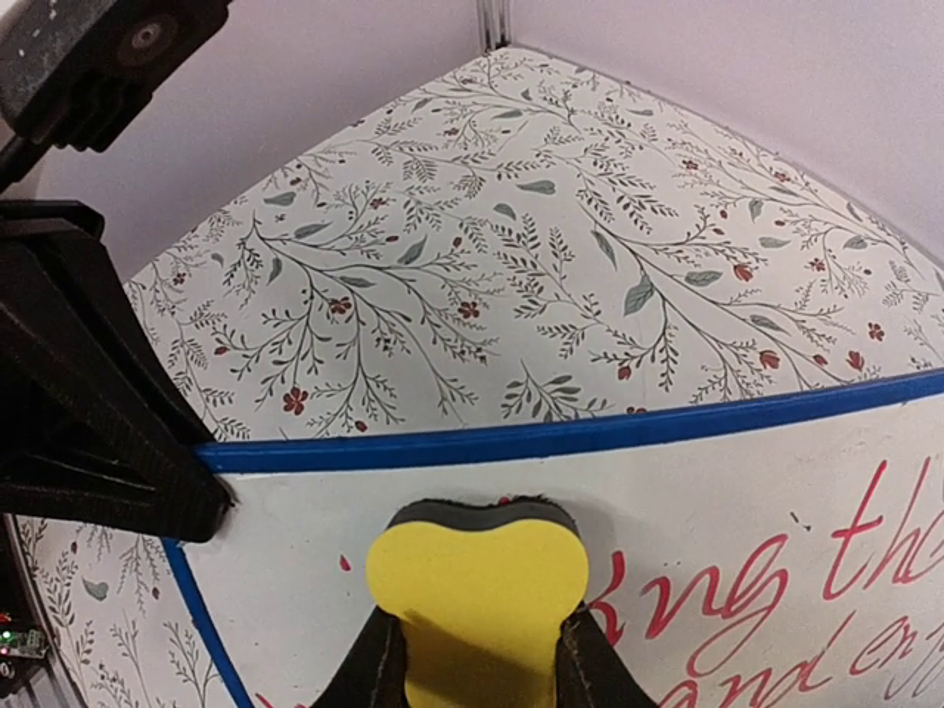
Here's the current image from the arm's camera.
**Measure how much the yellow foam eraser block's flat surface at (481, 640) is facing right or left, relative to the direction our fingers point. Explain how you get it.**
Normal (right, down, forward): (-0.07, 0.14, -0.99)
Fingers: (0.00, -0.43, 0.90)
Result: Left by 4 deg

